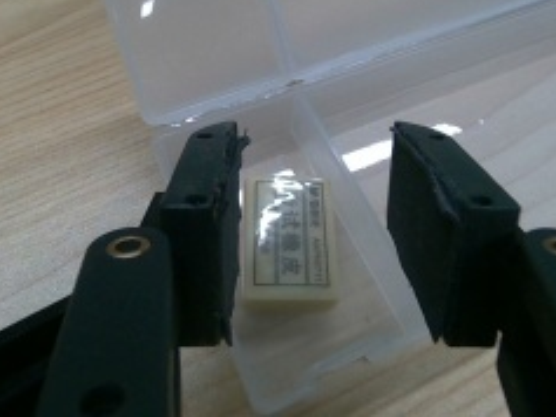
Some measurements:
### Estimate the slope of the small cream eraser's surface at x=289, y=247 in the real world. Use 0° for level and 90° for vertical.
4 deg

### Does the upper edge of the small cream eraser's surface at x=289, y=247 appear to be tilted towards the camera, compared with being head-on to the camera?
no

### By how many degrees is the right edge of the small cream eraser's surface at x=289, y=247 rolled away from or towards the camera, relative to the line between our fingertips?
1 deg away

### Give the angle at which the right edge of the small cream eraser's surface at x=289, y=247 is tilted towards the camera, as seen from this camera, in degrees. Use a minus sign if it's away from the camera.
-3

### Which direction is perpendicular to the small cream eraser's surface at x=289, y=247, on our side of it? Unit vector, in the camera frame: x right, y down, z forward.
x=0.04, y=-0.45, z=-0.89

